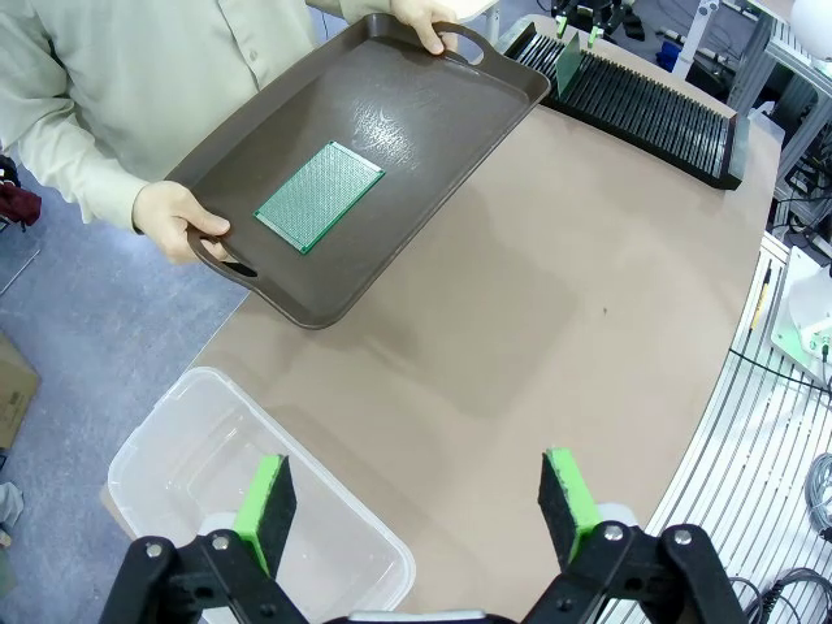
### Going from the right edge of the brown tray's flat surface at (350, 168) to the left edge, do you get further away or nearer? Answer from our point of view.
further away

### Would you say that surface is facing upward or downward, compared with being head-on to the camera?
upward

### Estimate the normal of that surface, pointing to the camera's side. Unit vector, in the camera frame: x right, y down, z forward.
[-0.10, -0.35, -0.93]

